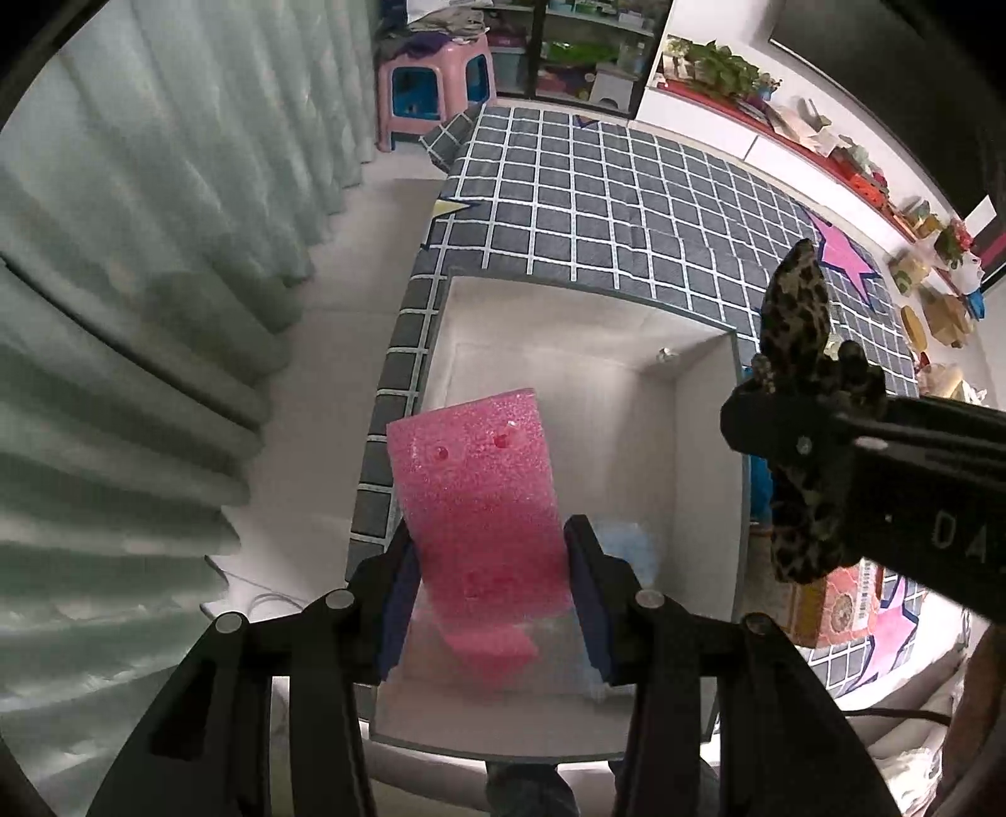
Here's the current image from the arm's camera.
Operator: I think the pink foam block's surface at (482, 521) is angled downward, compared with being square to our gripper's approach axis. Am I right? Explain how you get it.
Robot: Normal (right, down, forward): (0.13, 0.00, -0.99)
Fingers: (-0.03, -0.22, 0.98)
Result: No.
